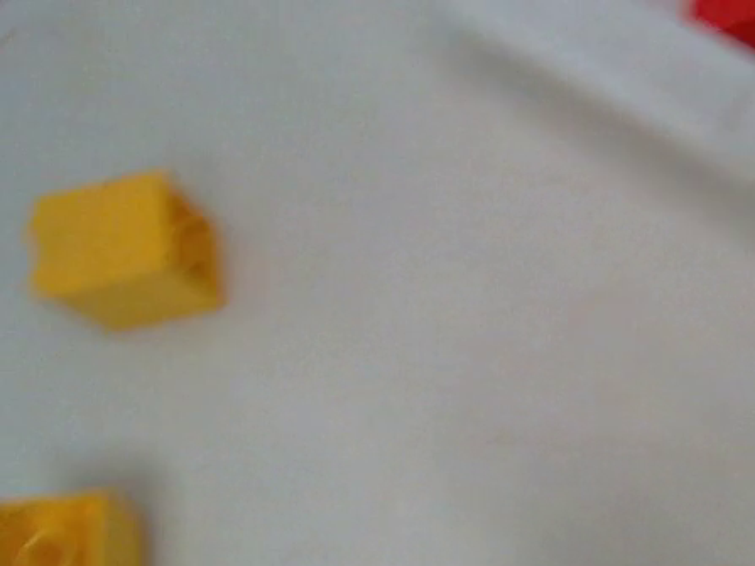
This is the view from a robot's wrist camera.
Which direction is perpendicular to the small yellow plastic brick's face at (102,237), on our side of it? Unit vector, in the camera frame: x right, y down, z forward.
[-0.27, -0.38, -0.89]
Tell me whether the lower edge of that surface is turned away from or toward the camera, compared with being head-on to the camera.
Toward the camera
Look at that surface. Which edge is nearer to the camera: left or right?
The right edge
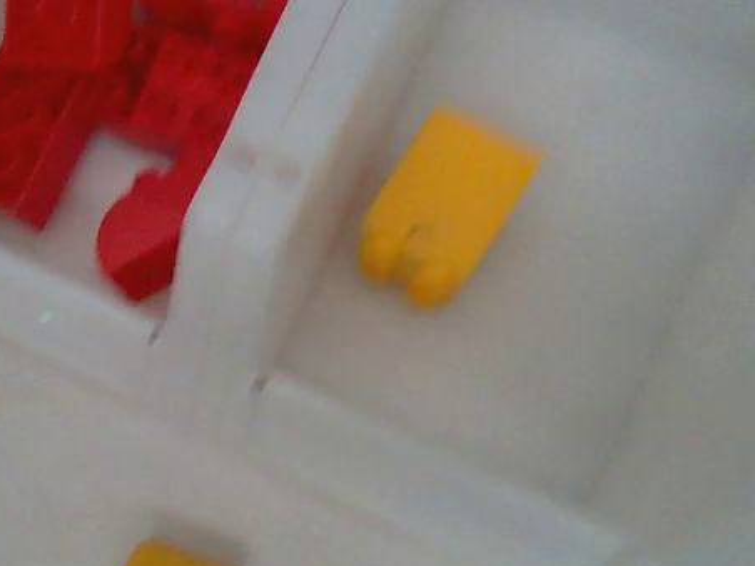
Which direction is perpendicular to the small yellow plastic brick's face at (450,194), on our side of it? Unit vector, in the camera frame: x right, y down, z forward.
[0.13, -0.25, -0.96]
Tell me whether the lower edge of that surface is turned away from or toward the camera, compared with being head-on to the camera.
Toward the camera
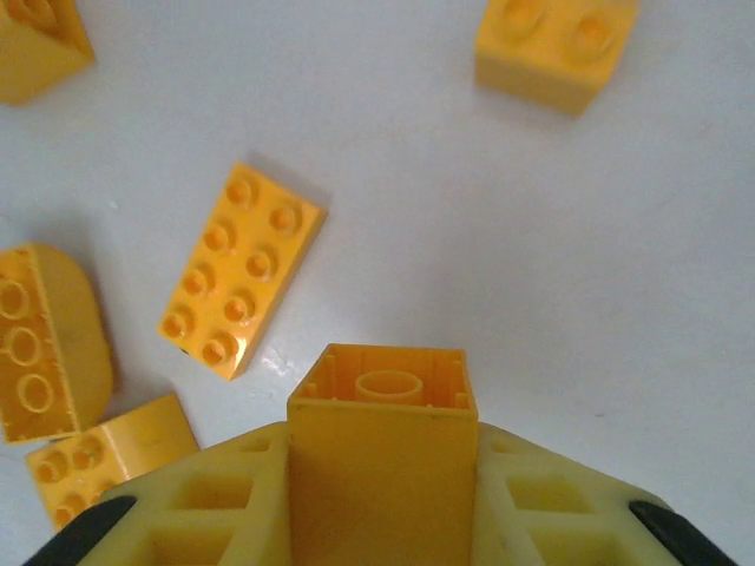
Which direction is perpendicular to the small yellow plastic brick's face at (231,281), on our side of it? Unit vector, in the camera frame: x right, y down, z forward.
[-0.19, 0.09, -0.98]
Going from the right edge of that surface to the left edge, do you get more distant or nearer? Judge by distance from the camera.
More distant
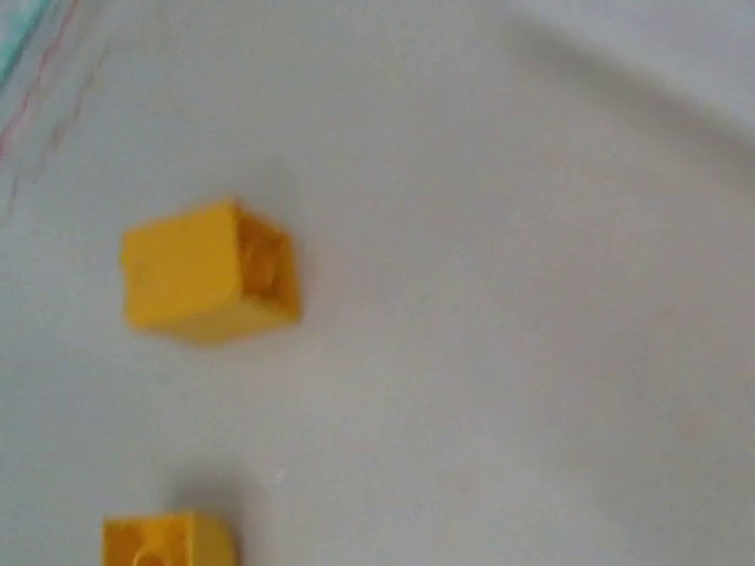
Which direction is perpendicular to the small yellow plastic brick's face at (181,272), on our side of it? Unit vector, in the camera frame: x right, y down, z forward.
[-0.43, -0.26, -0.86]
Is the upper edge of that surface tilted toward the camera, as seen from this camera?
No
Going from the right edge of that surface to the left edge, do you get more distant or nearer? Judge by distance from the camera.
More distant
